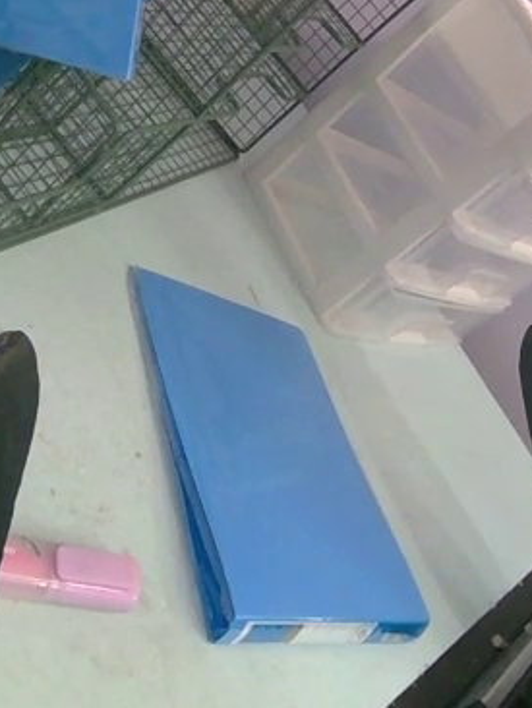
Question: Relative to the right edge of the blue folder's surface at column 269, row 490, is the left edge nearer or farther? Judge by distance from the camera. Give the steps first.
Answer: Normal (right, down, forward): (0.66, -0.59, -0.47)
Result: Nearer.

